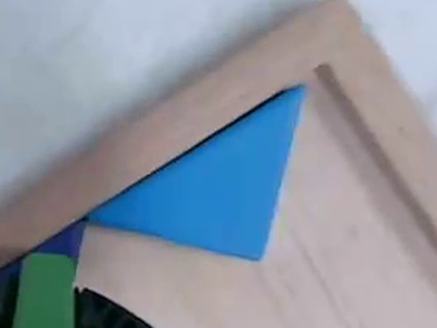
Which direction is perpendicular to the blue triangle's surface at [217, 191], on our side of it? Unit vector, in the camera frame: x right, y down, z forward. [0.17, 0.07, -0.98]
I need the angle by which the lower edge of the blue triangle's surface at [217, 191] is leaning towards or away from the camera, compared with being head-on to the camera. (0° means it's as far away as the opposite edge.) 6 degrees away.
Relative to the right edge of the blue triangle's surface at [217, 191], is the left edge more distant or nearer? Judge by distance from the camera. Nearer.
